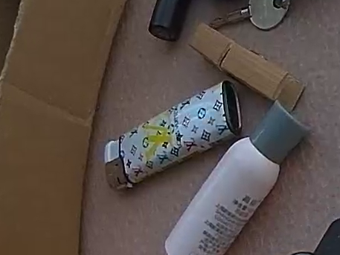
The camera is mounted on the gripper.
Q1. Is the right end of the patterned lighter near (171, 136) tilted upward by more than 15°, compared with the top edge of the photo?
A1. yes

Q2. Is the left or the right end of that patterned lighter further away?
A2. left

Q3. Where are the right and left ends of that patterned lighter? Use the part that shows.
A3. (239, 98) and (105, 176)

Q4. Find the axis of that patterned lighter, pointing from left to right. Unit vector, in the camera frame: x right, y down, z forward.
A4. [0.70, -0.38, -0.61]

